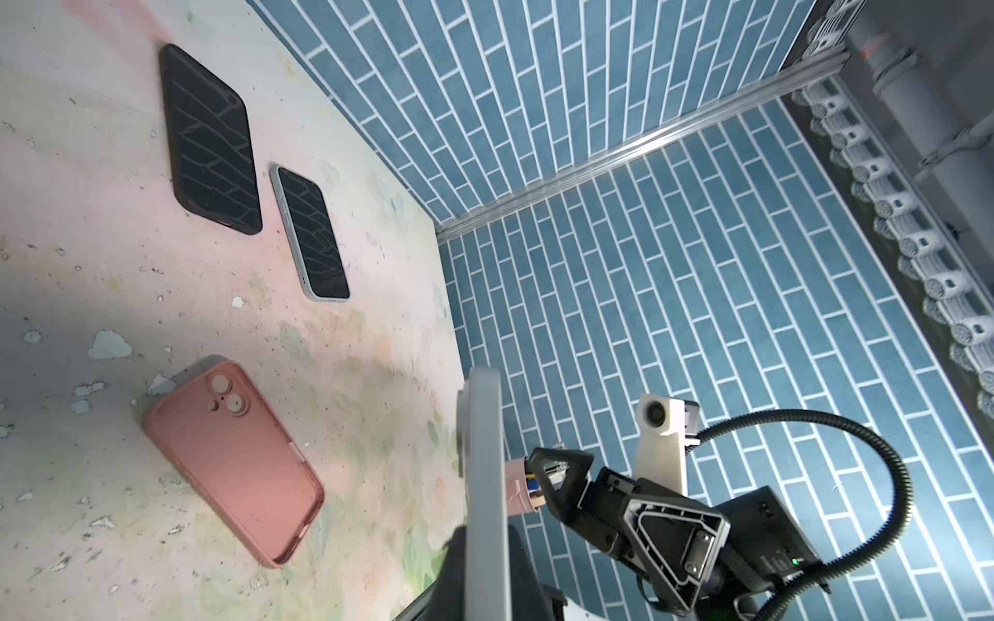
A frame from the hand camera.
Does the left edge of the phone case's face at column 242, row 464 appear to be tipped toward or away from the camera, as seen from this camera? toward
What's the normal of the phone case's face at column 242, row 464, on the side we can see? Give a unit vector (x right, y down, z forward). [0.94, -0.29, -0.19]
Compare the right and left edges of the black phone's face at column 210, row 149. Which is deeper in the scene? right
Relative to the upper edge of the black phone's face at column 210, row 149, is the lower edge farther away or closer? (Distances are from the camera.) closer
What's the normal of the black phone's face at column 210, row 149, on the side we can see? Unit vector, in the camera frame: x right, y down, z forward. [0.94, -0.27, -0.21]
